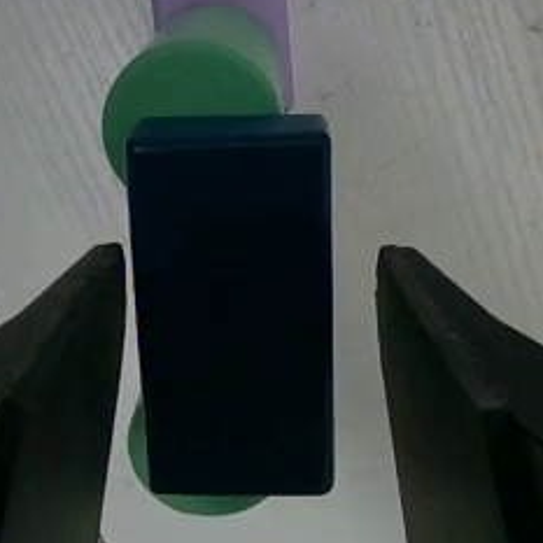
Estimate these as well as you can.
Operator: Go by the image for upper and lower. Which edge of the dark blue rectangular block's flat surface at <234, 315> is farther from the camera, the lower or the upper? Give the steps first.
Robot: Normal (right, down, forward): (0.01, 0.33, -0.94)
Result: The lower edge.
